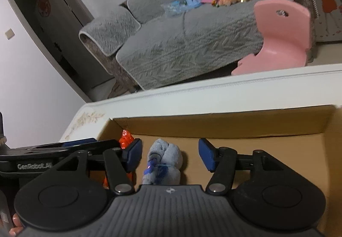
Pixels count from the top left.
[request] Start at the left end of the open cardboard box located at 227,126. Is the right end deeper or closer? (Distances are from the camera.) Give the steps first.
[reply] Ends: right 336,117; left 114,127
Axis, left to right (right, down, forward): (0.82, -0.04, -0.57)
Result: Closer
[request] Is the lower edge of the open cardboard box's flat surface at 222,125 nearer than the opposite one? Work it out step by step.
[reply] Normal (right, down, forward): (-0.35, 0.76, -0.55)
Result: No
